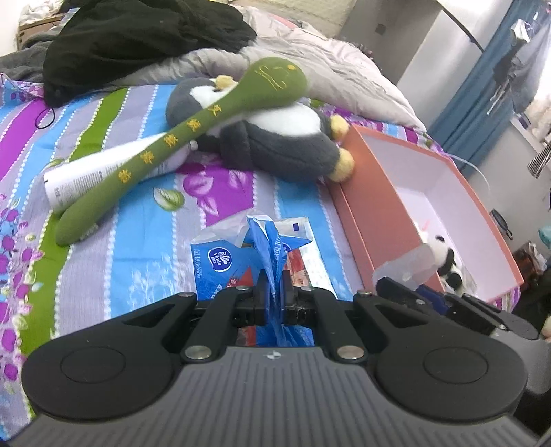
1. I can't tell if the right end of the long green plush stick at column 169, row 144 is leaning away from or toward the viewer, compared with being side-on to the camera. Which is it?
away
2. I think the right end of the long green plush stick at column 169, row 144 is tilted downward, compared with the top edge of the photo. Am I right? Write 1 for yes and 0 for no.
0
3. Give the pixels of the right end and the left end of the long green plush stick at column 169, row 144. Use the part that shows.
column 300, row 68 and column 56, row 242
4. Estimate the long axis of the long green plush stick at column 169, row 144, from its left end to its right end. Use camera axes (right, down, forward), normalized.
(0.68, -0.65, 0.35)
